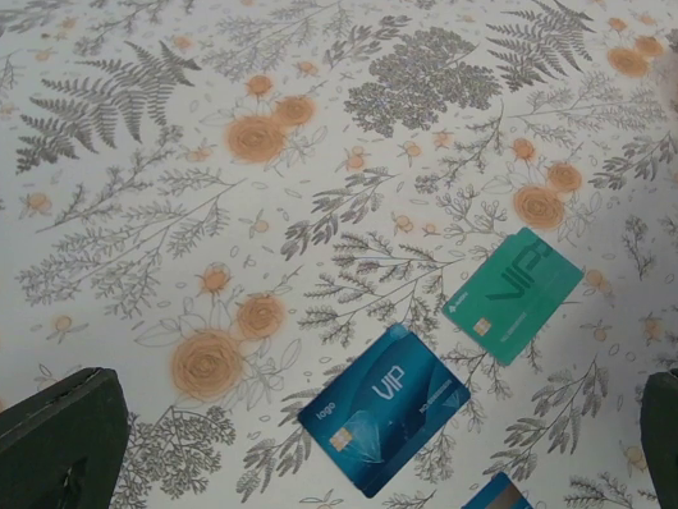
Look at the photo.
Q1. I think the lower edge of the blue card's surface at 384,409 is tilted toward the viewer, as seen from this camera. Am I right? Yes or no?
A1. Yes.

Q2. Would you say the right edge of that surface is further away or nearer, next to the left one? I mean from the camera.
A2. Further away.

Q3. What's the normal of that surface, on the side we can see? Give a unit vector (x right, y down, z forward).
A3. [0.07, -0.47, -0.88]

